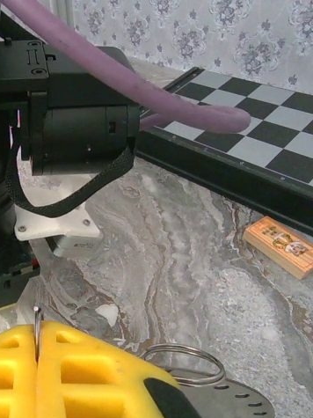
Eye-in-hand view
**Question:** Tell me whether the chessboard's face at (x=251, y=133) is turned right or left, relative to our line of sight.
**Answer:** Right

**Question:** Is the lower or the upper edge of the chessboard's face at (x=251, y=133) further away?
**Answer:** Upper

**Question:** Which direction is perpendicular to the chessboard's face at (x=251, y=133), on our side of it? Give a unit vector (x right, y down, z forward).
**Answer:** (0.08, -0.70, -0.71)

